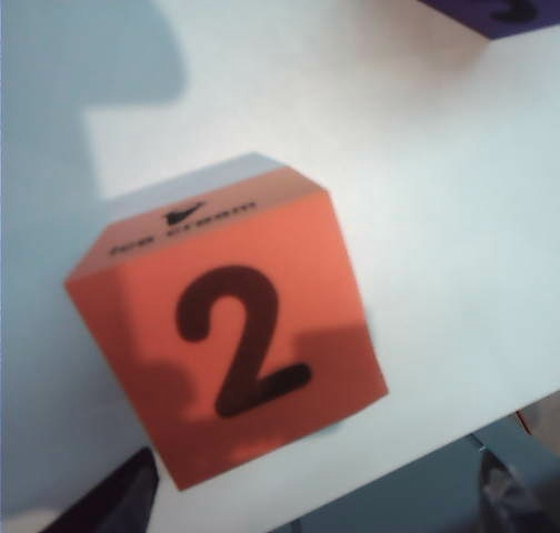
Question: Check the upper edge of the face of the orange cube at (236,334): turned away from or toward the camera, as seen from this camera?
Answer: toward the camera

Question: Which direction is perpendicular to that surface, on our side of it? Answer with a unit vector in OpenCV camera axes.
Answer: (0.15, 0.27, -0.95)

